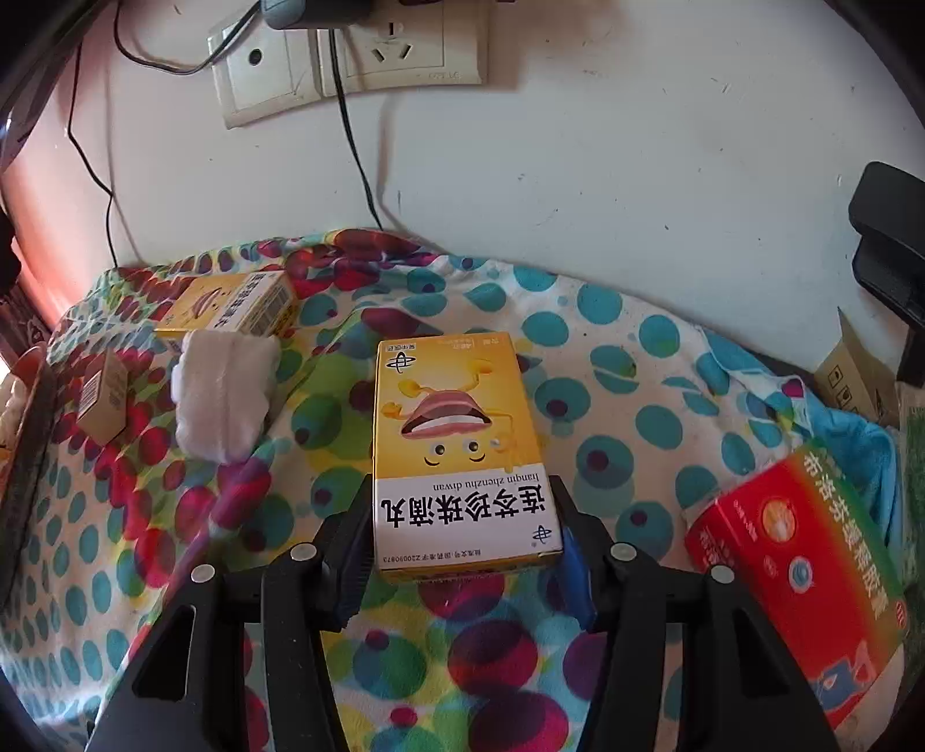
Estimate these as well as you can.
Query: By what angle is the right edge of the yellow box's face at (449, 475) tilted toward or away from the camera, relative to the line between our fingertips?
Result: 0°
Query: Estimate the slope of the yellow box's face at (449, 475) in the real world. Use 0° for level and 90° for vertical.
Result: 3°
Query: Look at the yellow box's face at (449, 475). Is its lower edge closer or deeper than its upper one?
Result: closer
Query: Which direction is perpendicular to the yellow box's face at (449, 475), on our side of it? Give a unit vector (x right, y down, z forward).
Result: [0.00, -0.66, -0.76]
